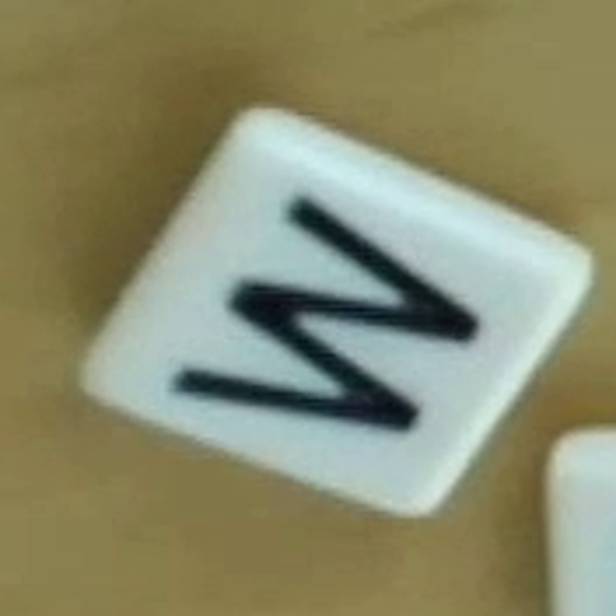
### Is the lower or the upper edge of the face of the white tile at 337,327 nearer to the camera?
the upper edge

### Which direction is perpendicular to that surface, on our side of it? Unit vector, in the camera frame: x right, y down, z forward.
x=-0.18, y=0.49, z=-0.85

